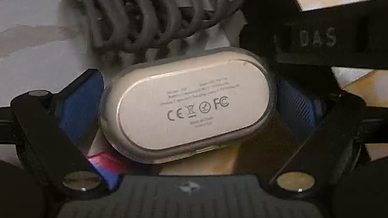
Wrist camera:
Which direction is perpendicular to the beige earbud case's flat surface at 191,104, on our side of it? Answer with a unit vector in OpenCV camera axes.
[0.19, -0.07, -0.98]
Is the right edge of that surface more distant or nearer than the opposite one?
more distant
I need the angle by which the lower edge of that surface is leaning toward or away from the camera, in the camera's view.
5° toward
